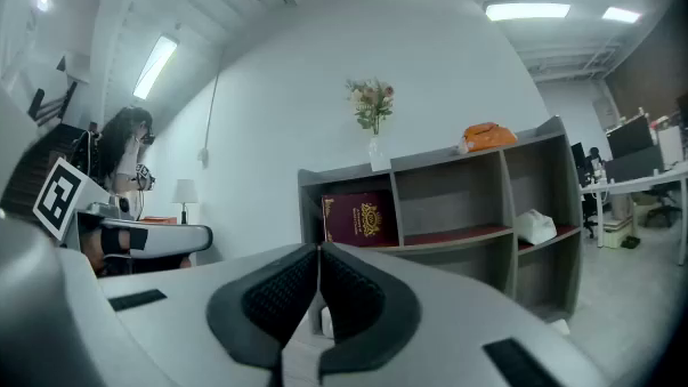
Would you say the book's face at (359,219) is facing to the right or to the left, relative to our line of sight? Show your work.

Normal (right, down, forward): (0.30, -0.14, -0.94)
Result: Right.

